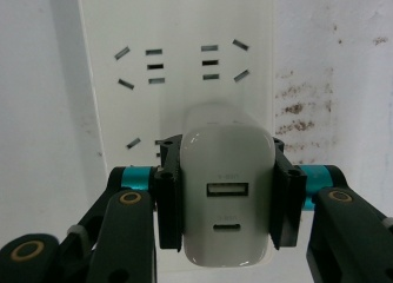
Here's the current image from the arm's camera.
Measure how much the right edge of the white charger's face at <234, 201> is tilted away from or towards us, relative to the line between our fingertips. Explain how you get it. Normal (right, down, forward): [0.04, 0.24, -0.97]
Line between the fingertips: [1.00, 0.01, 0.02]
Result: Away by 1 deg
